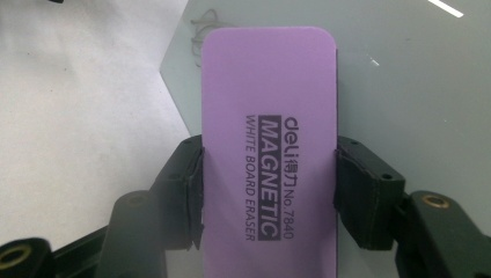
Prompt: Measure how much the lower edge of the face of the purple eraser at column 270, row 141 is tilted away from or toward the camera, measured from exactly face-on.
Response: Away from the camera by 2°.

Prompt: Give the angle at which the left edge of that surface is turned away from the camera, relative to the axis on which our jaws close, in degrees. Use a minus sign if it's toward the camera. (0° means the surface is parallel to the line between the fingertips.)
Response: 3

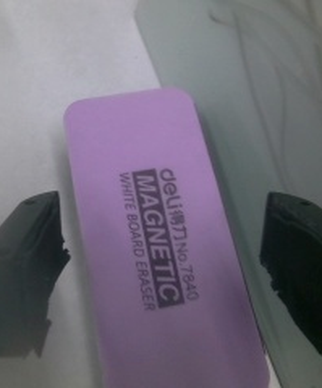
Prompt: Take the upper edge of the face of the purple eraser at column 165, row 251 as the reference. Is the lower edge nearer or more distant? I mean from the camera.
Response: Nearer.

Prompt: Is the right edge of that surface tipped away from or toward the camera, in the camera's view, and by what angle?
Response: Away from the camera by 8°.

